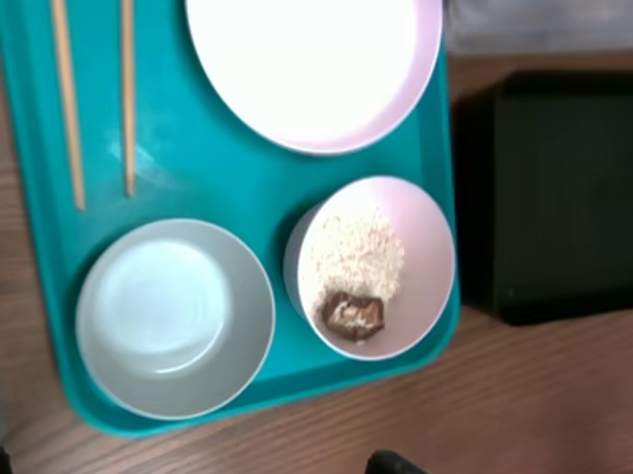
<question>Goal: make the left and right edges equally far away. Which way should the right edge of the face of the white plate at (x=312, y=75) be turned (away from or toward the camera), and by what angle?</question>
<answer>turn it toward the camera by 30 degrees</answer>
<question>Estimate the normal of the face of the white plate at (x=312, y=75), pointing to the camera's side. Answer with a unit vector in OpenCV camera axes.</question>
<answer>x=0.49, y=0.01, z=-0.87</answer>
